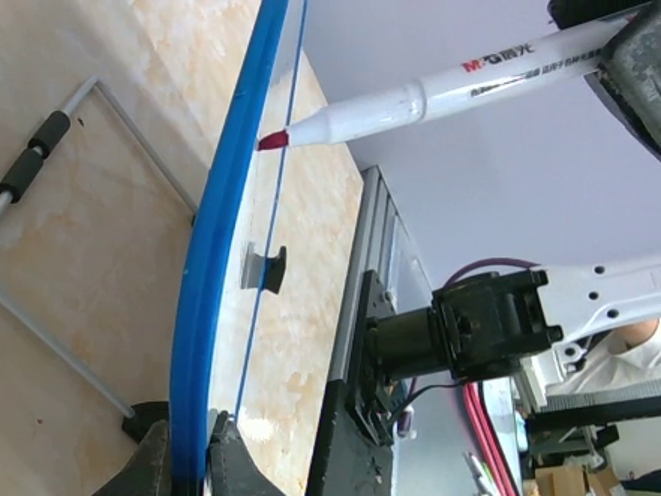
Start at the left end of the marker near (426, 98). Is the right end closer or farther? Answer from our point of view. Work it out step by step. Ends: right (646, 29); left (258, 149)
Axis, left to right (right, down, forward): x=0.95, y=-0.26, z=0.19
Result: farther
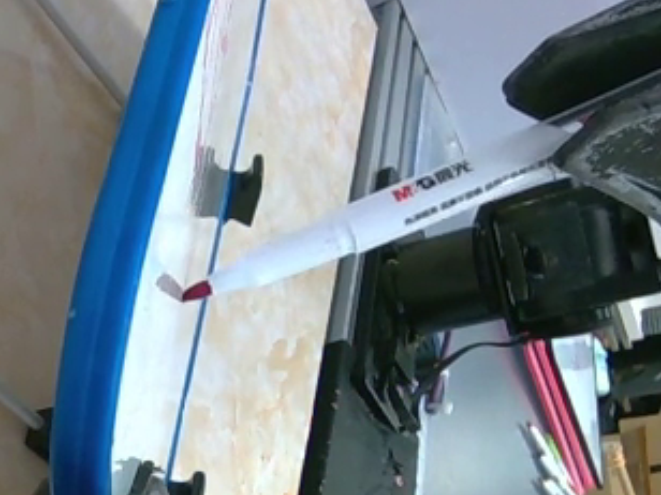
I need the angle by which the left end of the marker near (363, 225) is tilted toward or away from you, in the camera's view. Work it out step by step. Ends: left (184, 300); right (571, 139)
Axis, right to left (right, down, forward): x=-0.93, y=0.38, z=0.01
Result: 2° toward
